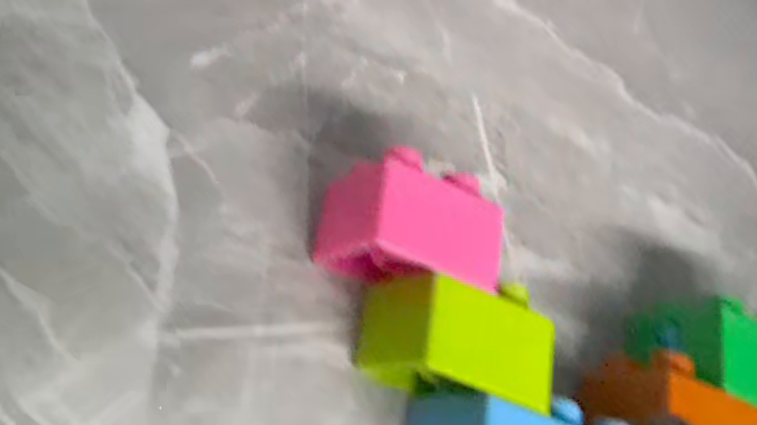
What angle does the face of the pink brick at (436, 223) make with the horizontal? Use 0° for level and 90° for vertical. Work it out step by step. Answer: Normal (right, down, forward): (0.49, -0.19, -0.85)
Up: (0.51, -0.19, -0.84)
Result: 1 deg
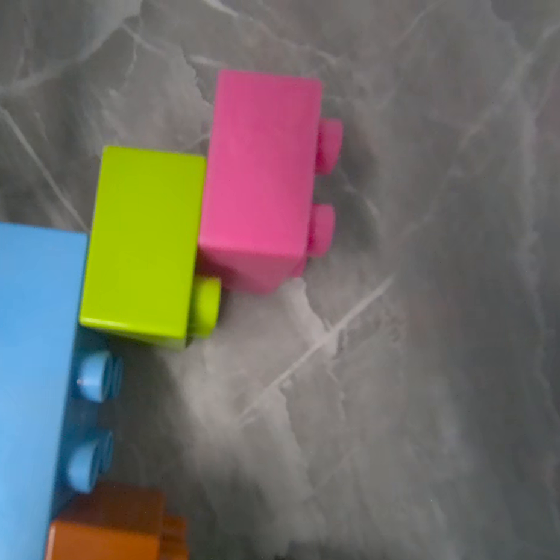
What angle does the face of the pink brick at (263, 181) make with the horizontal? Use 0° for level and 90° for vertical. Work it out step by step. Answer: Normal (right, down, forward): (0.23, -0.29, -0.93)
Up: (0.25, -0.23, -0.94)
Result: 4 deg
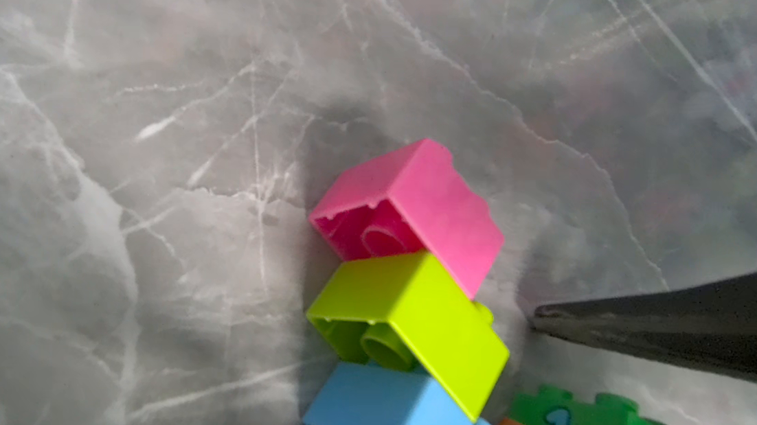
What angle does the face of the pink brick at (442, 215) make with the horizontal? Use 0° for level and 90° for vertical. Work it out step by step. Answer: Normal (right, down, forward): (0.61, -0.24, -0.75)
Up: (0.66, -0.17, -0.74)
Result: 5 deg
